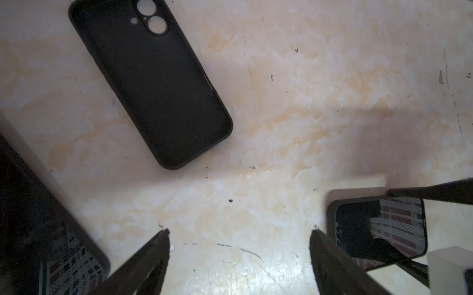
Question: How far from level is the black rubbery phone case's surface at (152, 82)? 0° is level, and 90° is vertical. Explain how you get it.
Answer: Normal (right, down, forward): x=0.25, y=-0.08, z=-0.97
Up: x=0.24, y=-0.07, z=-0.97
Result: 0°

